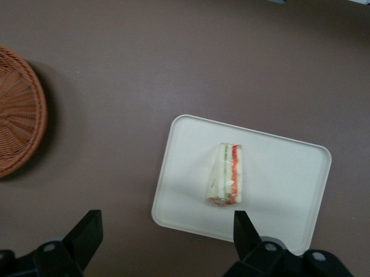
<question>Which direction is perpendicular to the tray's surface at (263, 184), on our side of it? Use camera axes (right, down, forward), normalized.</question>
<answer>(-0.01, 0.01, -1.00)</answer>
